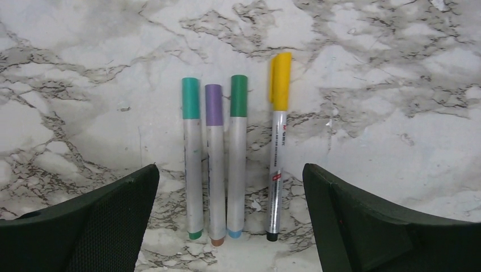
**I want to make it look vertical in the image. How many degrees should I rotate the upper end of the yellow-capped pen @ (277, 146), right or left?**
Turn it 3 deg left

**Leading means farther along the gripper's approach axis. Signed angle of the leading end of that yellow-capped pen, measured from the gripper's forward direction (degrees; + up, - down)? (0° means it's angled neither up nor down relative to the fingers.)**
45

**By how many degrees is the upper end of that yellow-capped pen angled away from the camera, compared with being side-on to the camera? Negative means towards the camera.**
-7

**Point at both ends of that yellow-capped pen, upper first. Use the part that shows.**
(282, 52) and (272, 241)

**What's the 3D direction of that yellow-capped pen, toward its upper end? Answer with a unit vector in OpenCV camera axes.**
(0.04, -1.00, -0.07)

